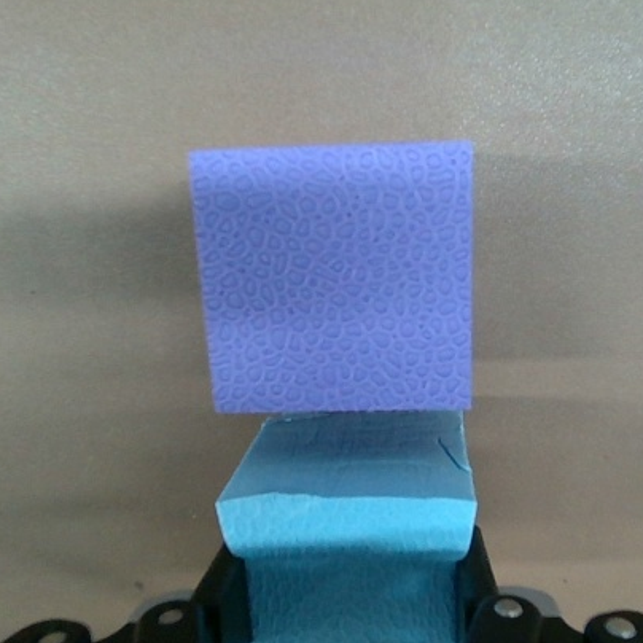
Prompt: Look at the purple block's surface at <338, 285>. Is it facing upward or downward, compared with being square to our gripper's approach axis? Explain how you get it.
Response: Normal (right, down, forward): x=-0.16, y=0.24, z=-0.96
Fingers: x=0.11, y=-0.09, z=0.99
Result: down

